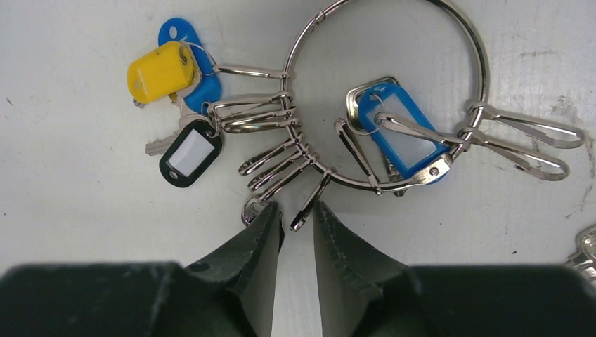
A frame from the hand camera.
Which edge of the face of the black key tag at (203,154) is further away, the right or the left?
the left edge

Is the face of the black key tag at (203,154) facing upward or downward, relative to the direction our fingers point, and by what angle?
24 degrees upward

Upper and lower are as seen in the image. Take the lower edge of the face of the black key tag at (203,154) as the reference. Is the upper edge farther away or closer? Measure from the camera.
closer

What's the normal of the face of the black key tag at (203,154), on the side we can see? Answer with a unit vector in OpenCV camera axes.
(-0.24, 0.43, -0.87)

